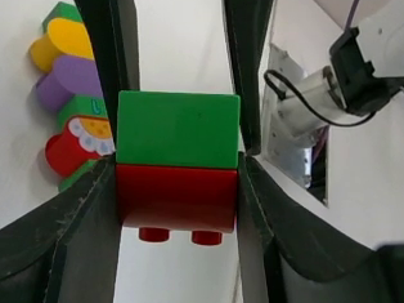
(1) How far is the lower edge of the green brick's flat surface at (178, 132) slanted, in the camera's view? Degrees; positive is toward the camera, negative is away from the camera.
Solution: 0
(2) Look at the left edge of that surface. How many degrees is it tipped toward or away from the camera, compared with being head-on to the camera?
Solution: 5° away
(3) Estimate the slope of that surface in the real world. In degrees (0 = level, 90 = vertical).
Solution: 53°
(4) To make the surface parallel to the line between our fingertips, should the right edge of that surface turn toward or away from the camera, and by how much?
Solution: Turn it 3° away from the camera
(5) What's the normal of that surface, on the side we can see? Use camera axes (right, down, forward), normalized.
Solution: (-0.05, 0.04, -1.00)
